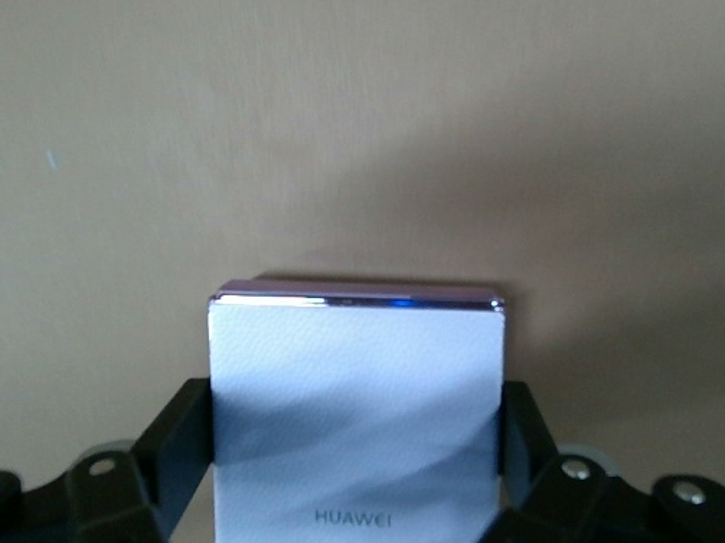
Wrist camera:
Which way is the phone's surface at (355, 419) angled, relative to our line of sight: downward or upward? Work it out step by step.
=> Normal (right, down, forward): x=-0.10, y=0.16, z=-0.98
Result: down
